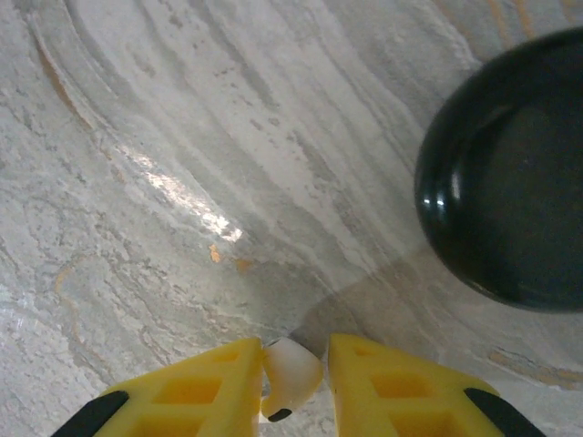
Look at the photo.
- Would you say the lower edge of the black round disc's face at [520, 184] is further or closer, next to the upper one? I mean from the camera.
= Further.
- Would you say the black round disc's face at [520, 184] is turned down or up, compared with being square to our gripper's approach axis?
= Up.
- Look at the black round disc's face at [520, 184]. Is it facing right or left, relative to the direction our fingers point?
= Left.
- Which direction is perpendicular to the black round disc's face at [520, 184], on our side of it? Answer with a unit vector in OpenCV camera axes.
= [-0.23, 0.25, -0.94]
